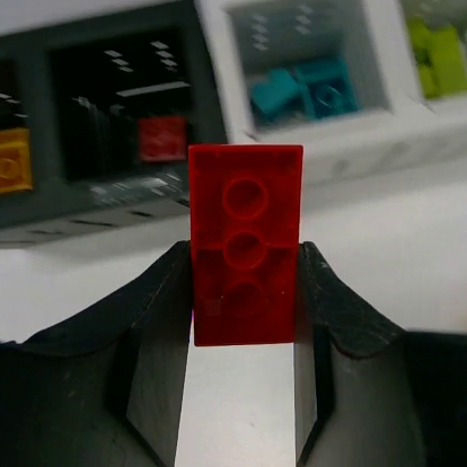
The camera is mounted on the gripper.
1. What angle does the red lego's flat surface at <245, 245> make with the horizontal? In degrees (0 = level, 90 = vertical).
17 degrees
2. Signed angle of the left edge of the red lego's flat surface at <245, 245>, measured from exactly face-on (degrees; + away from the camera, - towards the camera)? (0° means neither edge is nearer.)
-1
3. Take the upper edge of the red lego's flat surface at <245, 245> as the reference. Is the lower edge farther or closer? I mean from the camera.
farther
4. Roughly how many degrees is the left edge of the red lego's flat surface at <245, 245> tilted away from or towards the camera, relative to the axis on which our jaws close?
3 degrees towards
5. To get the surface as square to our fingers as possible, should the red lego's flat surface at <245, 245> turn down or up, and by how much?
turn it 39 degrees down
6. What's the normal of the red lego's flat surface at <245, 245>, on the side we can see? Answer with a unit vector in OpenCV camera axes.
(0.00, 0.26, -0.97)
